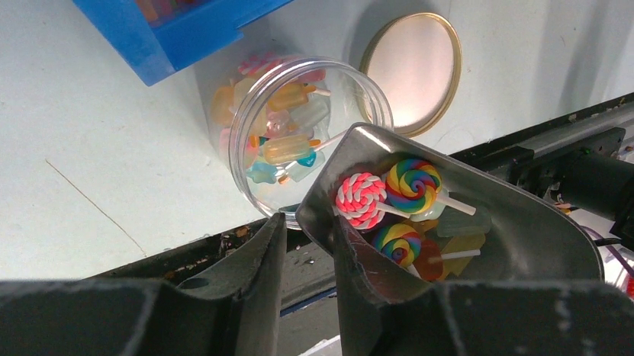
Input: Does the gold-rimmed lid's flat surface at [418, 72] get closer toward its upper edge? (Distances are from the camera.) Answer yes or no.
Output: Yes.
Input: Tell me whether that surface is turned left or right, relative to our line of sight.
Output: Right.
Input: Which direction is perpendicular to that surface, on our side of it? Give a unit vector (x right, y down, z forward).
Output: x=0.43, y=0.40, z=-0.81
